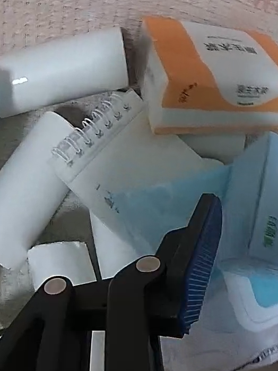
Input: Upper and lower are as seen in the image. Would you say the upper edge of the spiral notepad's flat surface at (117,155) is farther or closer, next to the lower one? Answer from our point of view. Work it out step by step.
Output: Normal (right, down, forward): x=0.13, y=-0.18, z=-0.97
Result: Farther.
